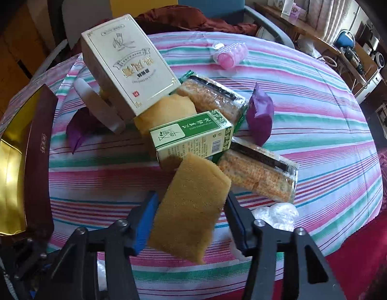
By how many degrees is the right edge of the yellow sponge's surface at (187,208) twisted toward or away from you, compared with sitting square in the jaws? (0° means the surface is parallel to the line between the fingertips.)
5° toward me.
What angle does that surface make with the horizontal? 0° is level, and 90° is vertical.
11°.
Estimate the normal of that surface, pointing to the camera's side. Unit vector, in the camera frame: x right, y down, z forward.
(-0.05, -0.22, -0.97)
